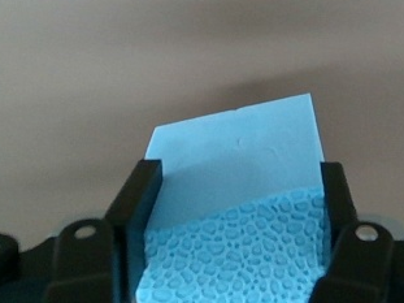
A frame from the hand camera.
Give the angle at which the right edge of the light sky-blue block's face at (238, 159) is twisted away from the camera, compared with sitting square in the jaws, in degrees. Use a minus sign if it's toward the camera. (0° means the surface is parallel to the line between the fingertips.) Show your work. Normal (right, down, forward): x=-0.14, y=-0.74, z=-0.65
Line between the fingertips: x=0.99, y=0.00, z=-0.14
Result: -3
